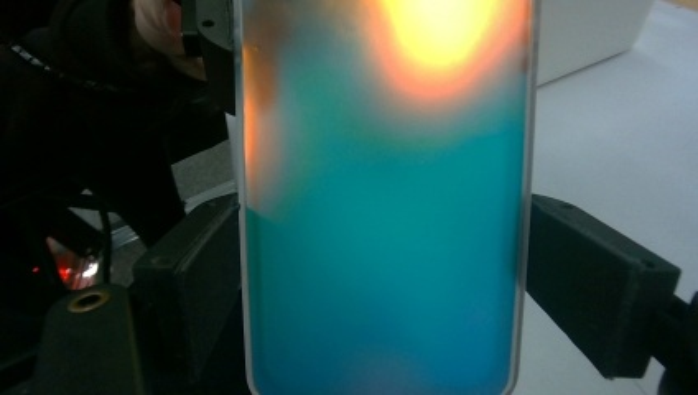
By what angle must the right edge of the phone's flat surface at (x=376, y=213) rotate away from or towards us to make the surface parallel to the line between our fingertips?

turn it away from us by 1 deg

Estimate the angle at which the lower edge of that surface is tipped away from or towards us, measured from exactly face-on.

towards us by 1 deg

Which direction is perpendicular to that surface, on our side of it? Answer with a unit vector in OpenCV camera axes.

[-0.01, -0.06, -1.00]

